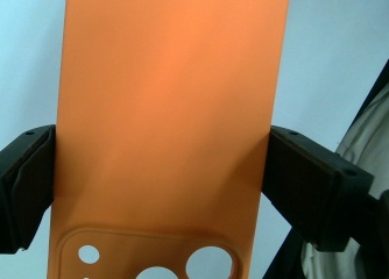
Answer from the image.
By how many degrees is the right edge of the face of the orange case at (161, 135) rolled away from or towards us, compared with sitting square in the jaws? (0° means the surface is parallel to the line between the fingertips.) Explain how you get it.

Normal (right, down, forward): x=0.21, y=0.10, z=-0.97
Line between the fingertips: x=0.98, y=0.00, z=0.20
Result: 1 degree away.

